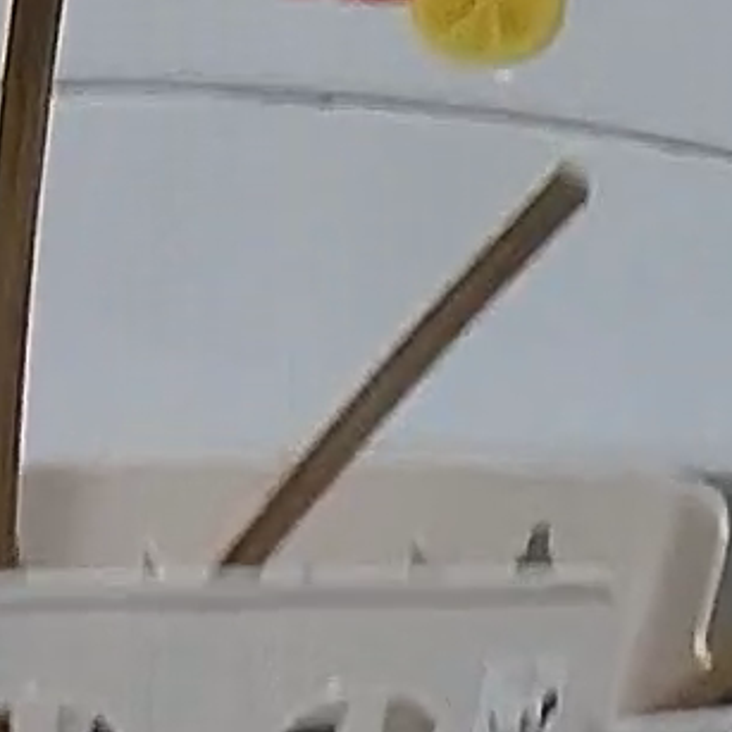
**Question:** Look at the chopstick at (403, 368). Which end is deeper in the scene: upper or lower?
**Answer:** Lower.

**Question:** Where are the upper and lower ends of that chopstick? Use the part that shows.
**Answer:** (585, 174) and (231, 572)

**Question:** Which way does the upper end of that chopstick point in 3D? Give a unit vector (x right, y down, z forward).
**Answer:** (0.62, -0.75, -0.21)

